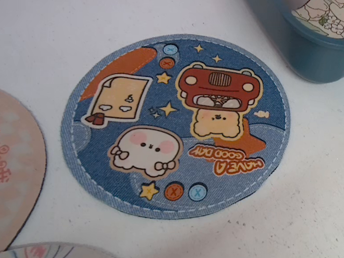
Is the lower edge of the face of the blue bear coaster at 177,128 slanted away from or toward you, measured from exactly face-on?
toward
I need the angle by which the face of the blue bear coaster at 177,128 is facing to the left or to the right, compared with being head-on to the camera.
10° left
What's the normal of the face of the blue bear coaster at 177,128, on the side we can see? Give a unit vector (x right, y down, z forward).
[-0.17, -0.54, -0.82]
